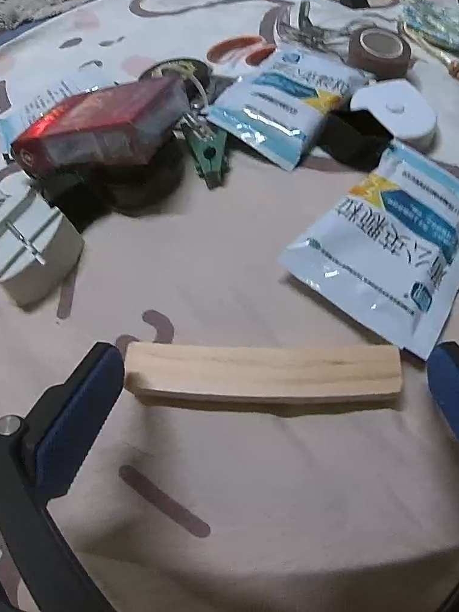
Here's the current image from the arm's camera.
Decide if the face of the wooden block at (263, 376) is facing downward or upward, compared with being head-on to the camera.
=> Upward
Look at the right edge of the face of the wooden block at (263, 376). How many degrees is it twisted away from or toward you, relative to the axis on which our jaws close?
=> Toward me by 4 degrees
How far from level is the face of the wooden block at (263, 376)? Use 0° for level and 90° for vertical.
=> 2 degrees
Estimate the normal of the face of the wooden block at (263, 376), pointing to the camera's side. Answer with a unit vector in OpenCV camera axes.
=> (-0.15, -0.44, -0.89)
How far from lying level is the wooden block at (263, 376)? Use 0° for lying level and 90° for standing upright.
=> 1 degree
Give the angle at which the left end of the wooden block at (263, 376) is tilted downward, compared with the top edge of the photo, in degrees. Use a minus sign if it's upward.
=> -1
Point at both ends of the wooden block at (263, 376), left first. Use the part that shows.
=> (125, 366) and (401, 373)
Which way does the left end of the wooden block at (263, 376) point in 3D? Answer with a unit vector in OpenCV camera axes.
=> (-0.98, -0.02, 0.18)
